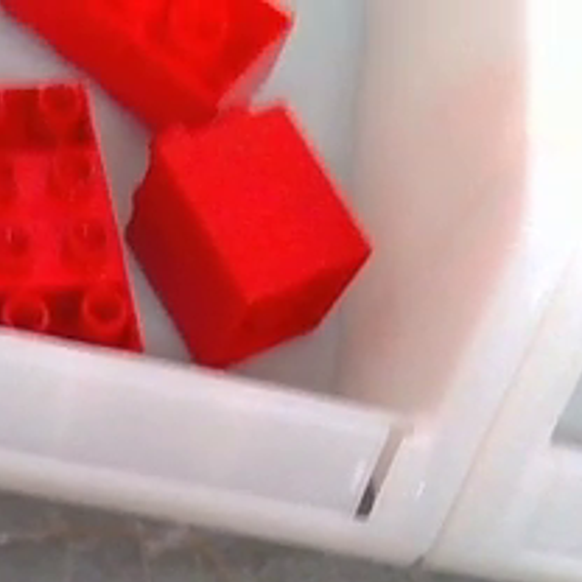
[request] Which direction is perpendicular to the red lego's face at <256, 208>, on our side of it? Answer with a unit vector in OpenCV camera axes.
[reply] [0.26, -0.47, -0.84]
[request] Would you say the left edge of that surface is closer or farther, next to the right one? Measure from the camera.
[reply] Closer.
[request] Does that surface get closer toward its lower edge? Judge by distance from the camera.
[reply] Yes.
